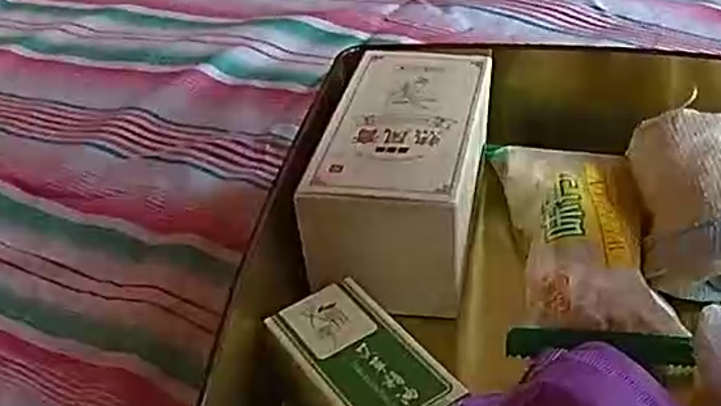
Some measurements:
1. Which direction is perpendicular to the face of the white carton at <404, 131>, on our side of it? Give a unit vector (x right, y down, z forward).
x=-0.10, y=-0.79, z=-0.60
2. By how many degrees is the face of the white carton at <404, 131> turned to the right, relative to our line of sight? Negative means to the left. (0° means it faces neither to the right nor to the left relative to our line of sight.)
-5
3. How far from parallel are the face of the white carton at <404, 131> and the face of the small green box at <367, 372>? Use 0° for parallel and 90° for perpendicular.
2 degrees
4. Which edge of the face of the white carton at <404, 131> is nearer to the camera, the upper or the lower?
the lower edge
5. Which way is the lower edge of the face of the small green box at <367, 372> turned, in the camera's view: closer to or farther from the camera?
closer to the camera
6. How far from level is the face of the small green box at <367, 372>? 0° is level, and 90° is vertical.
3 degrees
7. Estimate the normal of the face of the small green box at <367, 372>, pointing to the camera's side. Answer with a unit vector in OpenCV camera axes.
x=-0.11, y=-0.81, z=-0.58
